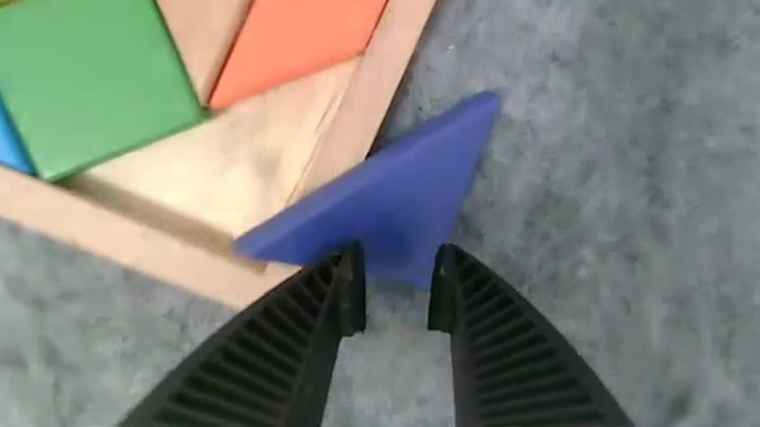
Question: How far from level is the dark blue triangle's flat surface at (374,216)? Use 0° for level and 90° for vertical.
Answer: 19 degrees

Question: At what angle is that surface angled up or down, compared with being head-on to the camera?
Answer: down by 26 degrees

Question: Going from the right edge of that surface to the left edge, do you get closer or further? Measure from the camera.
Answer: closer

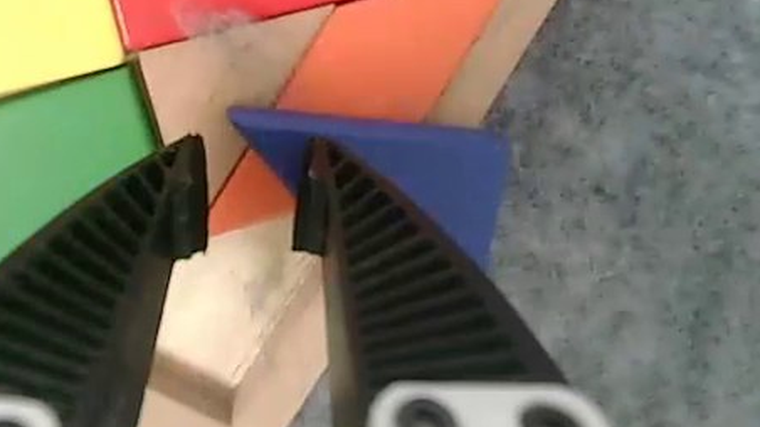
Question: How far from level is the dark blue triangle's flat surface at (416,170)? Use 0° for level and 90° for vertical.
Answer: 11 degrees

